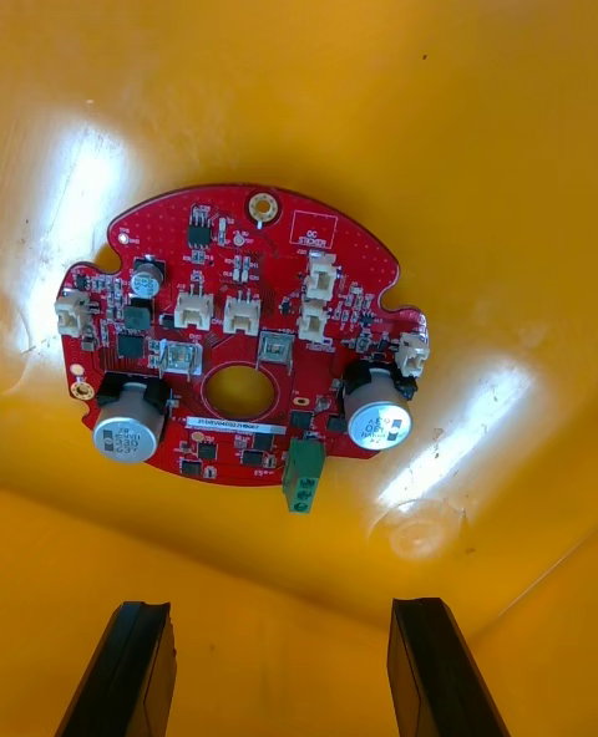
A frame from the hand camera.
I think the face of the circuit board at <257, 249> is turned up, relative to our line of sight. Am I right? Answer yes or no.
No.
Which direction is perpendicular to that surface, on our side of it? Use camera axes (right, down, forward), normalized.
[0.04, 0.57, -0.82]
